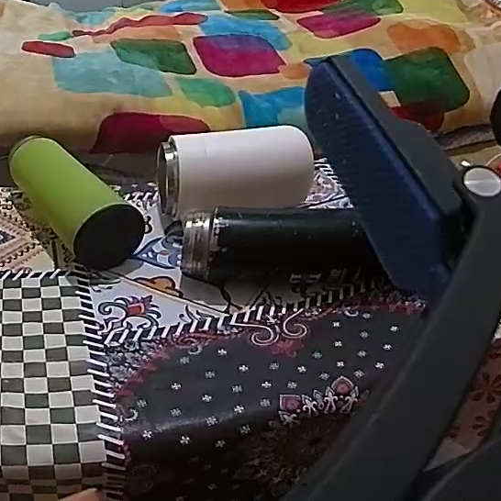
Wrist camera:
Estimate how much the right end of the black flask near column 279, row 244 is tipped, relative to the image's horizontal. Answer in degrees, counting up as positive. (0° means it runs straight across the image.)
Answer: 4
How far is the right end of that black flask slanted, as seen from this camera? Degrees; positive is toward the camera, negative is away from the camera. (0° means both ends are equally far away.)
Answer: -12
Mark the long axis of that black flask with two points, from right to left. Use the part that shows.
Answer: column 383, row 232 and column 175, row 247
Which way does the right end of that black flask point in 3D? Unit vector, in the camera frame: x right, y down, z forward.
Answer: x=0.99, y=-0.01, z=0.16
